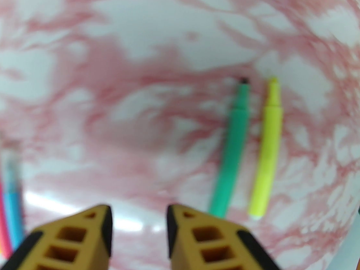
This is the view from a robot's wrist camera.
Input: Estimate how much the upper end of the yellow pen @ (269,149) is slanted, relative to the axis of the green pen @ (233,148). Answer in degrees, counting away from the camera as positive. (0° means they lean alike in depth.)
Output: -2
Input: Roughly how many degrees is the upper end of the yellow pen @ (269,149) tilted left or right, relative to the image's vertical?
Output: Right by 8 degrees.
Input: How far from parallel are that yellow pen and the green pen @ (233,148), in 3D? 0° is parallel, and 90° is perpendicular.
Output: 4 degrees.
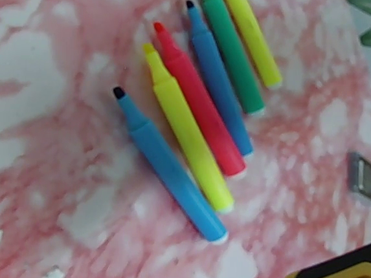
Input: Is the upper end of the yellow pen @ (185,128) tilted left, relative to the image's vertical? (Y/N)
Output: Y
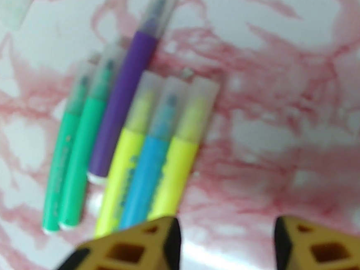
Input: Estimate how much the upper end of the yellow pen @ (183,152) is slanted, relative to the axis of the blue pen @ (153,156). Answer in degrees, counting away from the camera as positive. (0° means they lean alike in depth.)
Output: 1
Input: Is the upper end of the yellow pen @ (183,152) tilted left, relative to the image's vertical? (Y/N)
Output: N
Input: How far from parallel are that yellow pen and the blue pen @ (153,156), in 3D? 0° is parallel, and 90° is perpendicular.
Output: 1 degree.
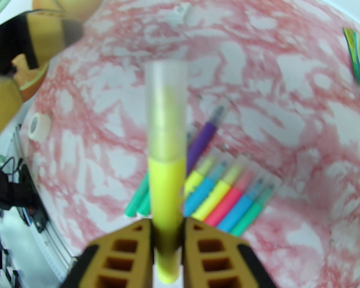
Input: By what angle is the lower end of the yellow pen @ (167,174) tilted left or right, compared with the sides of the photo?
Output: 0 degrees.
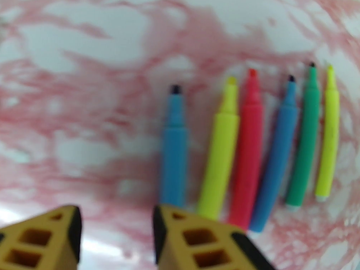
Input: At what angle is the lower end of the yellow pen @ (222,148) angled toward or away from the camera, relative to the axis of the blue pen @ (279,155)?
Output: Away by 2 degrees.
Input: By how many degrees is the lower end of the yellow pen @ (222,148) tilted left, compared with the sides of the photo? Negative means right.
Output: 11
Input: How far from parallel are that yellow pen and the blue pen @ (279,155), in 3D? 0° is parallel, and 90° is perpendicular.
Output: 5 degrees.
